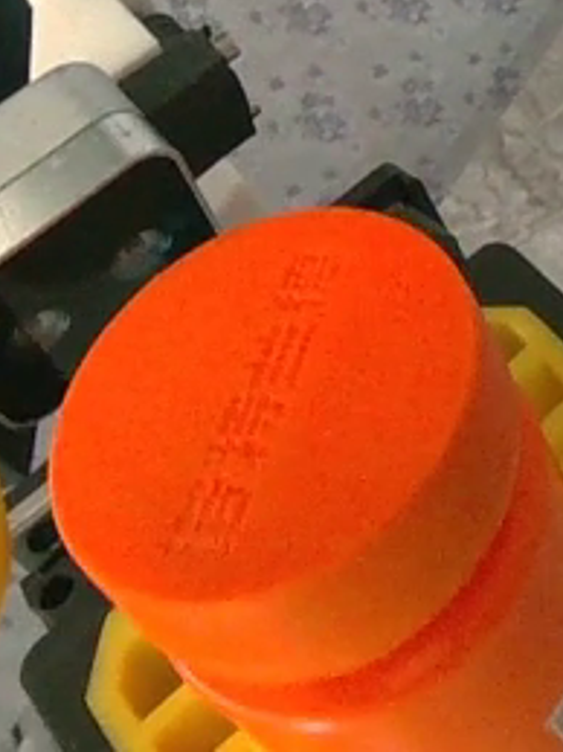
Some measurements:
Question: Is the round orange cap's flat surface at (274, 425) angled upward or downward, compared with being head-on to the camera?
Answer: upward

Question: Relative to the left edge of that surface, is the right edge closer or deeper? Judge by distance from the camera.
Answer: closer

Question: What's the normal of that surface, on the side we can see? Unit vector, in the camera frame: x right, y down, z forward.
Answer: [-0.33, -0.55, -0.76]

